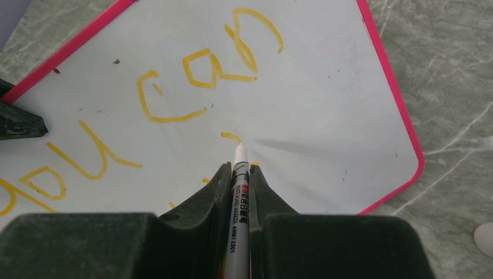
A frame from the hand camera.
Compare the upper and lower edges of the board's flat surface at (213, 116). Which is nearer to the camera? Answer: upper
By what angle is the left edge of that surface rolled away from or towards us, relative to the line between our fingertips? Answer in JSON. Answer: {"direction": "towards", "degrees": 10}
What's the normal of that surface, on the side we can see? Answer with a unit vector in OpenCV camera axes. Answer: x=0.16, y=0.42, z=-0.89
